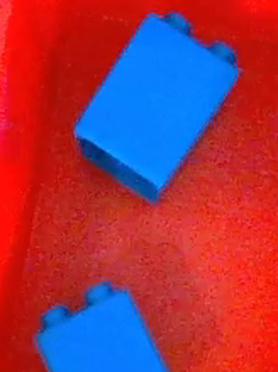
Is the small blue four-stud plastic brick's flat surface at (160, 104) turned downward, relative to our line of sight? no
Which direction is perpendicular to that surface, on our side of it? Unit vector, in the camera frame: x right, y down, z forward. (0.04, -0.18, -0.98)
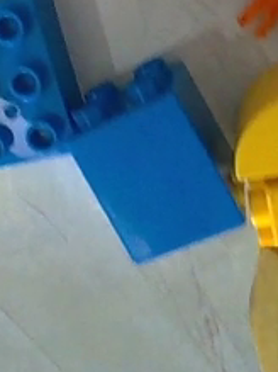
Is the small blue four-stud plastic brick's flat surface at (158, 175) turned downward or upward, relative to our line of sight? down
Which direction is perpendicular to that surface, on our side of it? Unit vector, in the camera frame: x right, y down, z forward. (-0.13, 0.42, -0.90)
